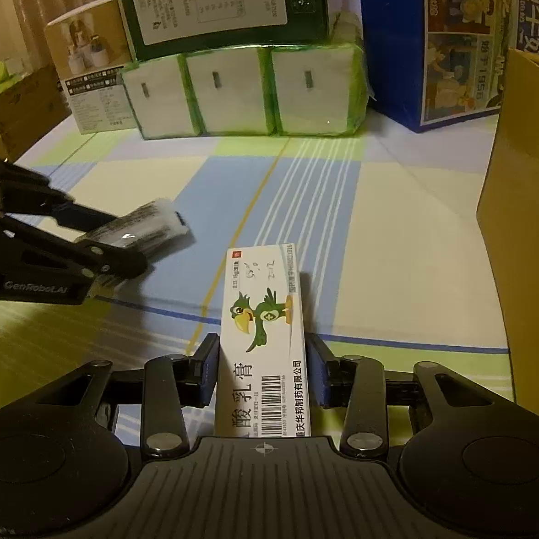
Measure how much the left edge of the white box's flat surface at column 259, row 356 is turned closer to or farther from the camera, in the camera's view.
6° farther from the camera
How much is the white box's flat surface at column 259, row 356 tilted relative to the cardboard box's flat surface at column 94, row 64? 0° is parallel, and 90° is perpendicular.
86°
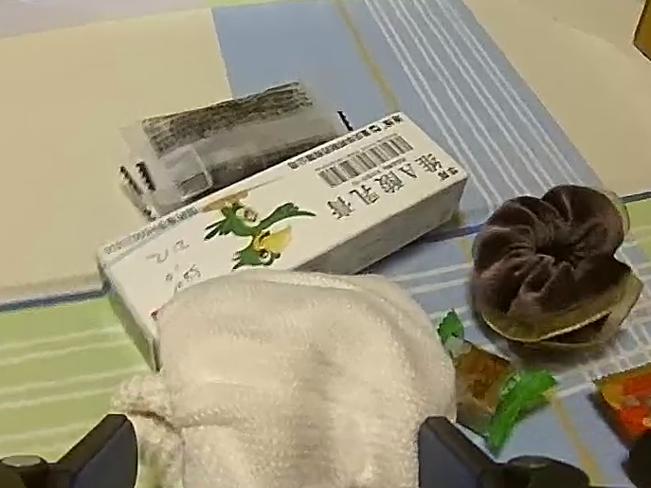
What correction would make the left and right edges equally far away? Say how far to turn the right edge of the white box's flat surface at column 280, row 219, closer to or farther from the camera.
Turn it 5° closer to the camera
